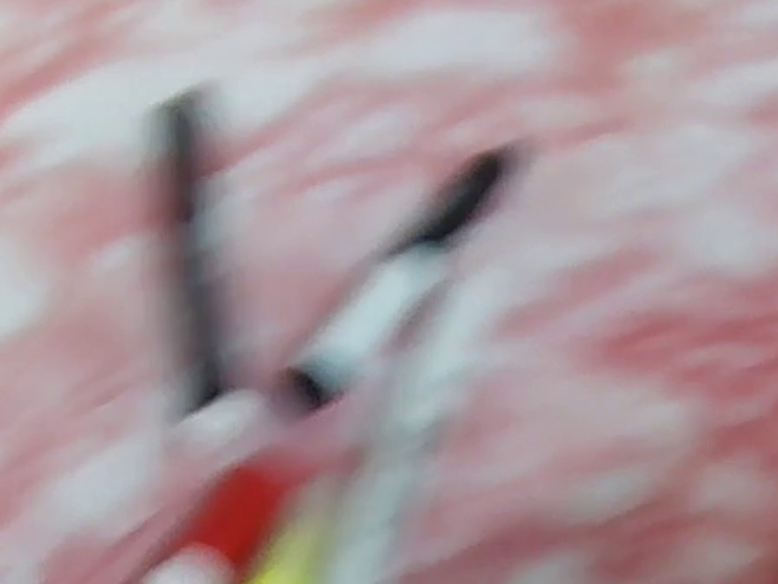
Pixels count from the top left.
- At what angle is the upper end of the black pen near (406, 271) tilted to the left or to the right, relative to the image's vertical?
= 39° right
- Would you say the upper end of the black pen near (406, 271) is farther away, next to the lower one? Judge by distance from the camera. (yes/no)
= yes
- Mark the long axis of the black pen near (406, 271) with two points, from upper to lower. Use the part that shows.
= (512, 144) and (304, 404)
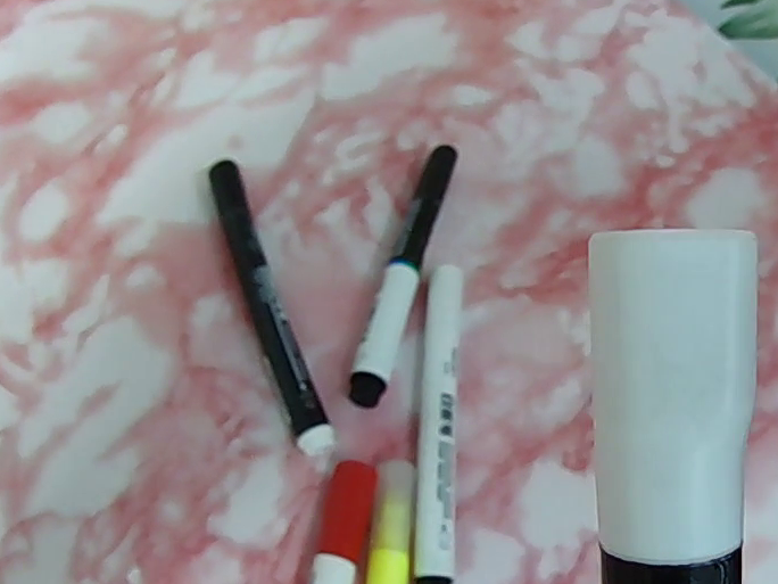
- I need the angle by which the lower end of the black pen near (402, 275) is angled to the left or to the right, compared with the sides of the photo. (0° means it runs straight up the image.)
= 18° left
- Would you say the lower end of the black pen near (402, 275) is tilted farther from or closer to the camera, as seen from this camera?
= closer
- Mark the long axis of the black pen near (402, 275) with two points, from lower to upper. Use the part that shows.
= (363, 407) and (448, 146)
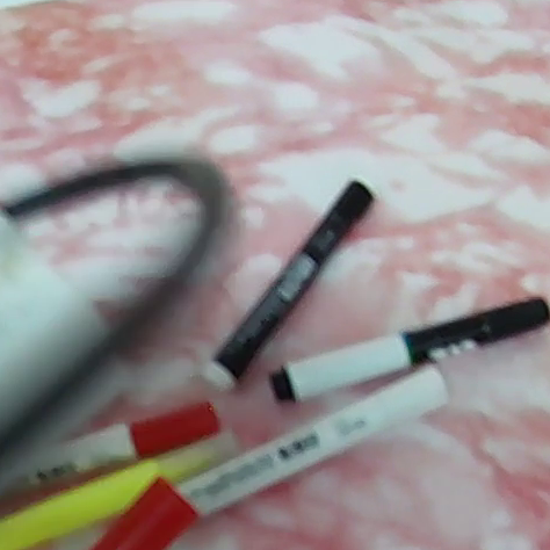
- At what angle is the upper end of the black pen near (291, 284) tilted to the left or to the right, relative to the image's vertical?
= 37° right
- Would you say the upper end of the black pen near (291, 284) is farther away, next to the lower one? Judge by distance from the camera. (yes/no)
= yes
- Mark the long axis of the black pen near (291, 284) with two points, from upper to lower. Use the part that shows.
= (364, 185) and (212, 385)
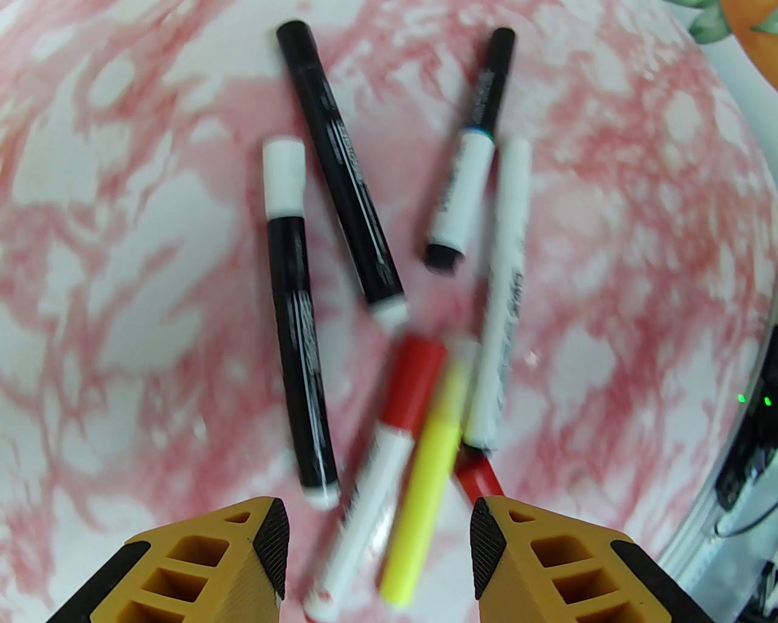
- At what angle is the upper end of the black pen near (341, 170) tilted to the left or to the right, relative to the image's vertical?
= 19° left
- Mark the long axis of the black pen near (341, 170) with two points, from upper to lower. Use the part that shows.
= (289, 21) and (394, 327)
